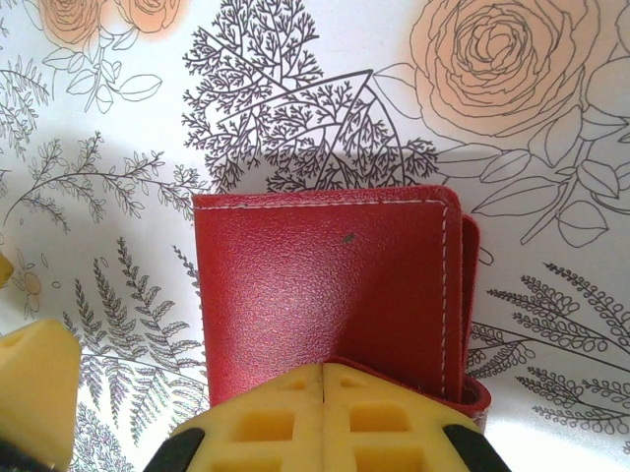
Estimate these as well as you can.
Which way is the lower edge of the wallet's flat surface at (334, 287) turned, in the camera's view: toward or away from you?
away
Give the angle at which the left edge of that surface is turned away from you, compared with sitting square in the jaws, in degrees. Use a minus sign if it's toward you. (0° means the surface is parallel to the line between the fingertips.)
23
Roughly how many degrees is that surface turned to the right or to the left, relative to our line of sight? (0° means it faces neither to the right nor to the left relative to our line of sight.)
left by 21°
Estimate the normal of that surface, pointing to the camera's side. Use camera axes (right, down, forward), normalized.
(-0.39, 0.17, -0.91)
